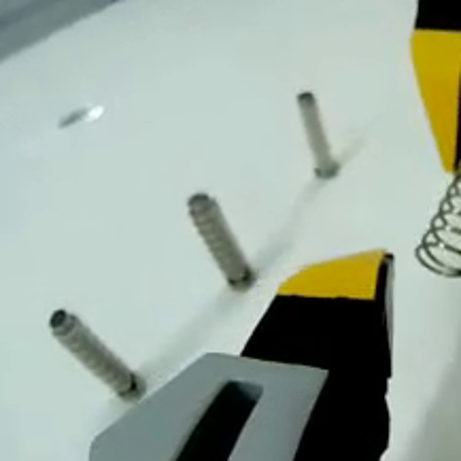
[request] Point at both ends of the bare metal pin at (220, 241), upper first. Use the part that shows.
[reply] (196, 194) and (246, 287)
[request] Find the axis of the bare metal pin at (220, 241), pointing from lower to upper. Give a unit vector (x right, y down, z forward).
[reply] [-0.34, -0.71, -0.62]
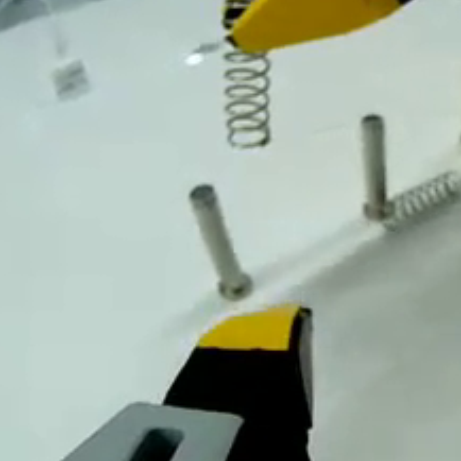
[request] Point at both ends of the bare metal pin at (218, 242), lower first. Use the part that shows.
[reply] (240, 298) and (198, 185)
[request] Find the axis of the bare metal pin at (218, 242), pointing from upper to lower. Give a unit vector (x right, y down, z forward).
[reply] [0.23, 0.73, 0.64]
